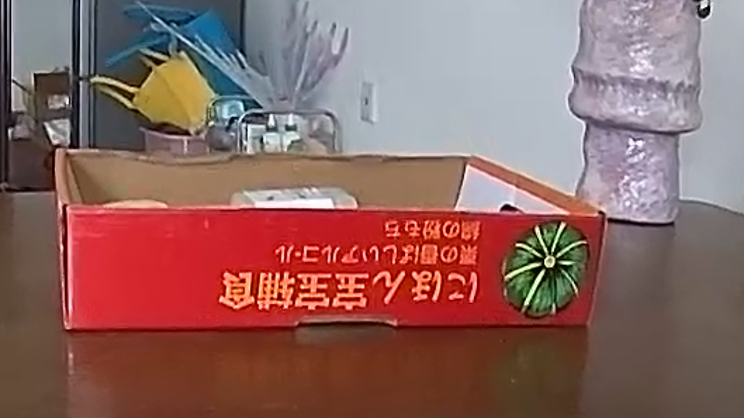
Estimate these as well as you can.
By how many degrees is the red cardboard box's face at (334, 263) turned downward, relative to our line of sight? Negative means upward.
17
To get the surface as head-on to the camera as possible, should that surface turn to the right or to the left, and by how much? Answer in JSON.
{"turn": "left", "degrees": 16}
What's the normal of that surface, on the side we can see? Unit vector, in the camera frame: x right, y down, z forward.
[0.30, 0.23, -0.93]
